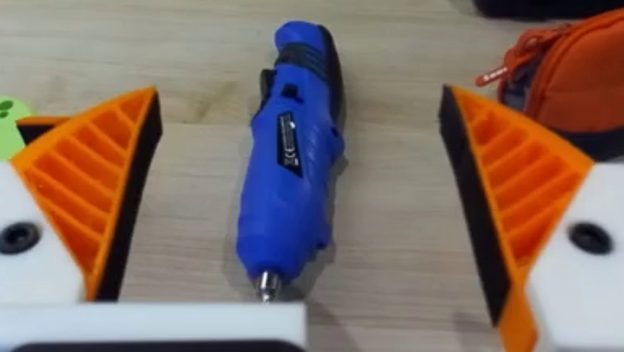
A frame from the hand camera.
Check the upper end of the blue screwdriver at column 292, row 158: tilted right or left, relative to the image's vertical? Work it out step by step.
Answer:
Ends: upper column 314, row 23; lower column 268, row 301
Result: right
